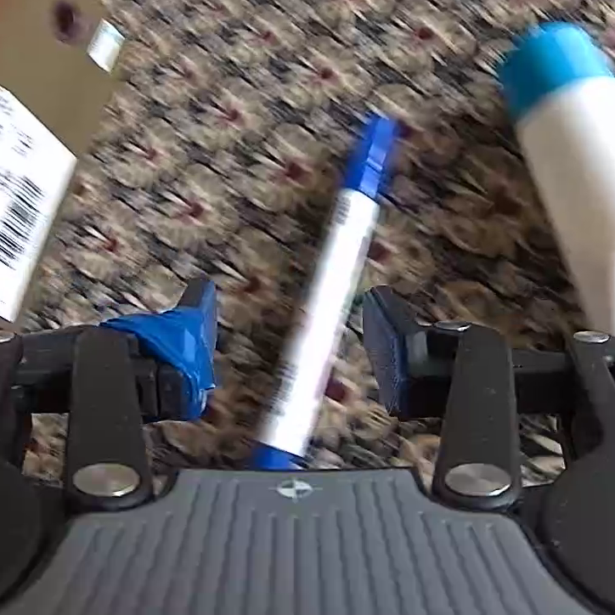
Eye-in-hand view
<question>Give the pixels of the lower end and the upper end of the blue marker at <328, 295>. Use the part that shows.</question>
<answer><272, 473> and <380, 114></answer>
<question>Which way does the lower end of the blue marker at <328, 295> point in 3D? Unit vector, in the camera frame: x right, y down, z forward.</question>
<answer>x=-0.28, y=0.92, z=-0.27</answer>
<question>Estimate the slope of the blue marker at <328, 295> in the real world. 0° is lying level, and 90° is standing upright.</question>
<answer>1 deg</answer>
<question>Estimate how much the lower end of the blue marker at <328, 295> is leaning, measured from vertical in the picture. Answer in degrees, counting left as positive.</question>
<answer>17</answer>
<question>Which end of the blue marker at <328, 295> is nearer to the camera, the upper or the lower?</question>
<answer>The lower end</answer>
